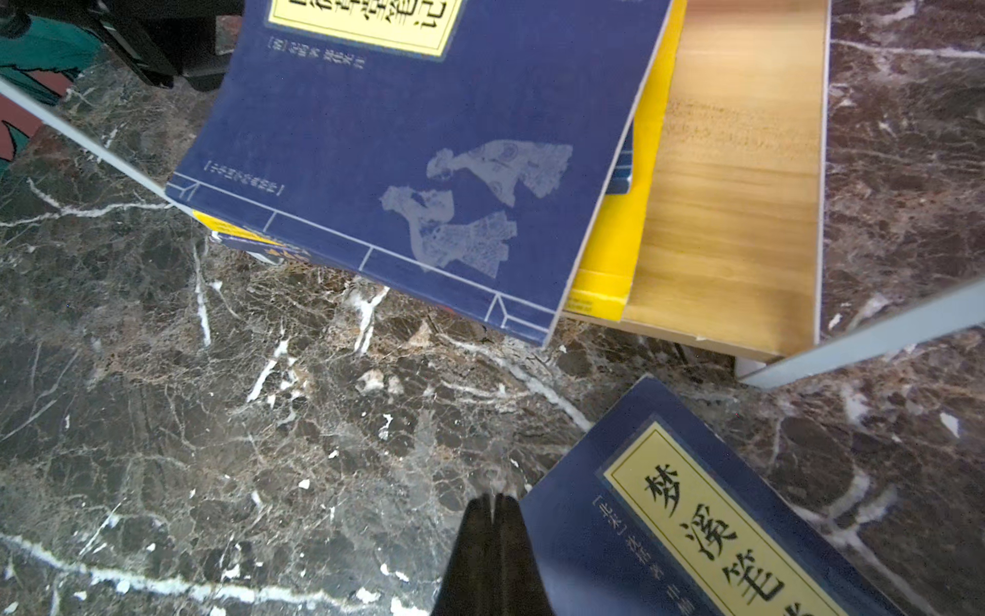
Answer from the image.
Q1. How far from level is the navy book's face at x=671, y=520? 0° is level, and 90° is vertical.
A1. 6 degrees

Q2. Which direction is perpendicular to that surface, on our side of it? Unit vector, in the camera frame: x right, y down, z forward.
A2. (-0.26, -0.29, -0.92)

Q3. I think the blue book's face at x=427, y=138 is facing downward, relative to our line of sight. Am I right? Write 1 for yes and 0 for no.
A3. 0

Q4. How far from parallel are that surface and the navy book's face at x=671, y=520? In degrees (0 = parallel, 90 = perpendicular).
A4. 5 degrees

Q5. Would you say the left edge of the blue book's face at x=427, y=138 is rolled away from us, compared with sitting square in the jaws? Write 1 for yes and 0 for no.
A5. 1

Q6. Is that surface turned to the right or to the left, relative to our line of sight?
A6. To the left

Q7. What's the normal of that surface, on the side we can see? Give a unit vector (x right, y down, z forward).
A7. (-0.22, -0.22, -0.95)

